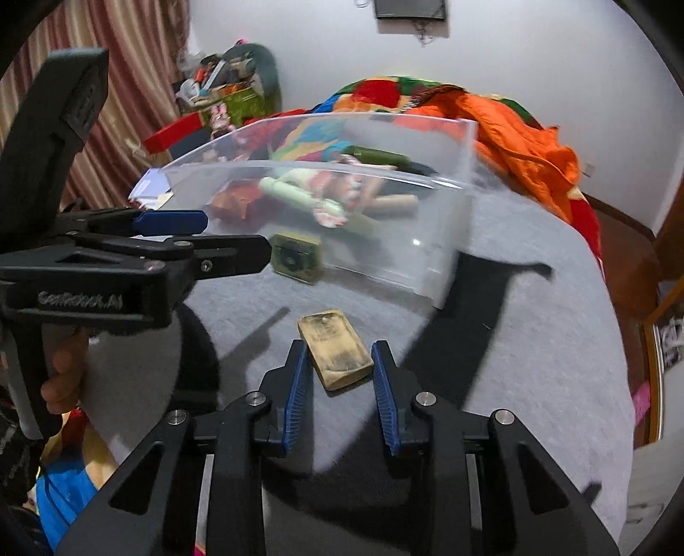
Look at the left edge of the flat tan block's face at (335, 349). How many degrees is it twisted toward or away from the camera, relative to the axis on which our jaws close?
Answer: 3° away
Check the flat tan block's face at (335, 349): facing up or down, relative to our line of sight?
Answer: up
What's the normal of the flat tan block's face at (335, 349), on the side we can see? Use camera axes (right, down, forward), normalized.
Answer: [-0.04, -0.74, -0.68]
